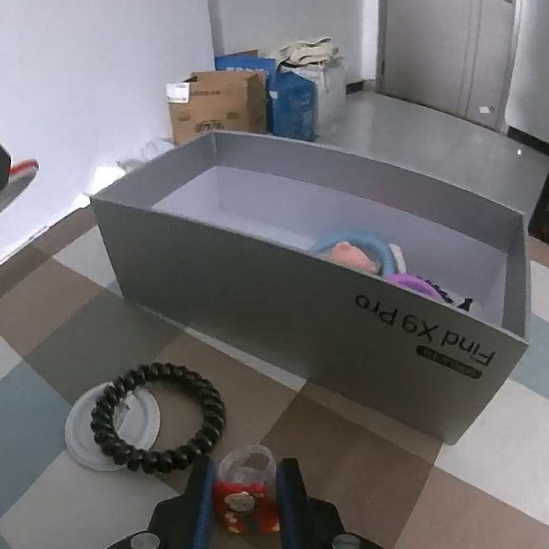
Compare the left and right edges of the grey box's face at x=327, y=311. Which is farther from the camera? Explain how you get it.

Normal (right, down, forward): x=-0.49, y=0.54, z=-0.68
Result: the left edge

